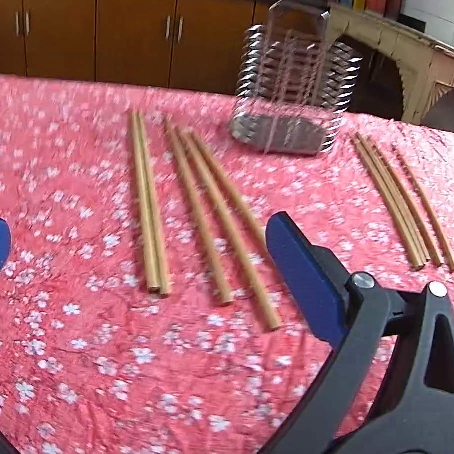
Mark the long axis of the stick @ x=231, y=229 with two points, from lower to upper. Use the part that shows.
x=275, y=329 and x=182, y=129
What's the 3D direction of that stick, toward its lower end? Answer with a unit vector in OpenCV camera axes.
[0.35, 0.73, -0.59]
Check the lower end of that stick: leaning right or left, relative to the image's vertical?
Right.
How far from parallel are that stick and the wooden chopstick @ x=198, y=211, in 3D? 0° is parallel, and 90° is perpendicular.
3°.
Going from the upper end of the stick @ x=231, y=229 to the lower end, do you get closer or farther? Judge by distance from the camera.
Closer.
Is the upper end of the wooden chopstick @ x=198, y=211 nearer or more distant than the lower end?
More distant.
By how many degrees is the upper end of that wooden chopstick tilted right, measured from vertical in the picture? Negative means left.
-18
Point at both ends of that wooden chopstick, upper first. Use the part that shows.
x=166, y=117 and x=227, y=304
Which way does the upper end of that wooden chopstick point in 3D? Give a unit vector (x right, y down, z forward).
[-0.30, -0.73, 0.61]
